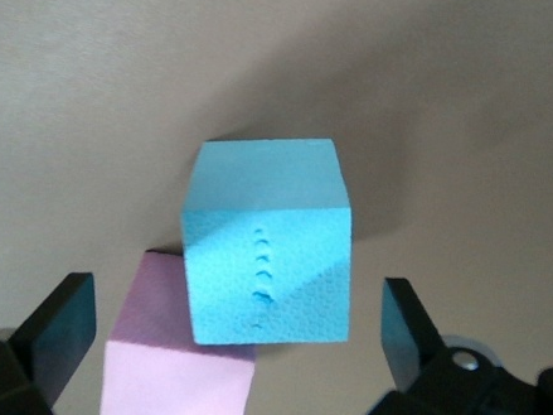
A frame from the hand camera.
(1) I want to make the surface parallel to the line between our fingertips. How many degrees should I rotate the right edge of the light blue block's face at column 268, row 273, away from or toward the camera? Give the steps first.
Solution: Normal (right, down, forward): (-0.02, 0.49, -0.87)
Line between the fingertips: (1.00, -0.02, 0.01)
Result: Turn it 2° away from the camera.
